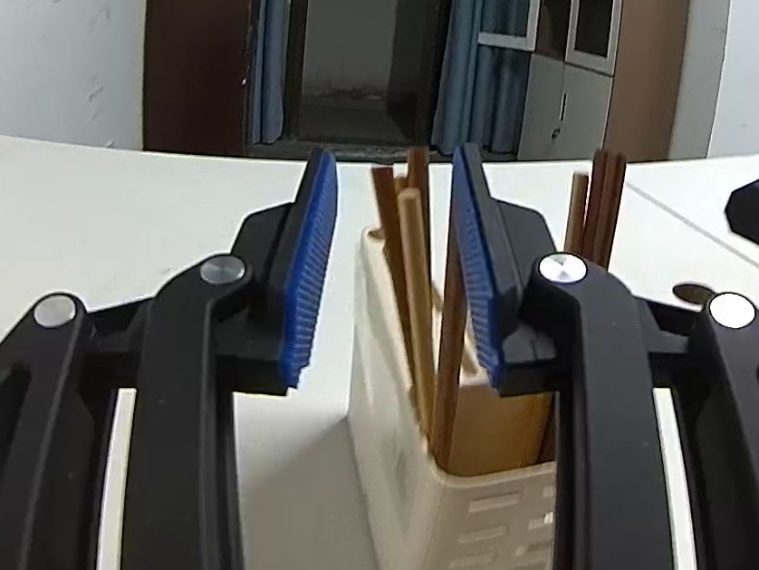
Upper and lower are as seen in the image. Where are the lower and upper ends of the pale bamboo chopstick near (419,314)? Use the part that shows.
(428,438) and (410,188)
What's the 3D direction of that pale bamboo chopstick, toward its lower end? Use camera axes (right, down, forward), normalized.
(0.08, 0.90, 0.44)
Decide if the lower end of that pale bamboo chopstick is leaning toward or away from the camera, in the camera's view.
away
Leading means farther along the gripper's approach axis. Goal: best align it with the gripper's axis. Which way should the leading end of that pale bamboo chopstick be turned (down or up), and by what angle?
turn it down by 75°
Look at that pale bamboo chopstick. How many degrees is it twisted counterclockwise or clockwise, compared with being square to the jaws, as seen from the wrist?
counterclockwise by 5°
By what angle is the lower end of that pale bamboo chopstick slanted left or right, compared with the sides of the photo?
right by 4°
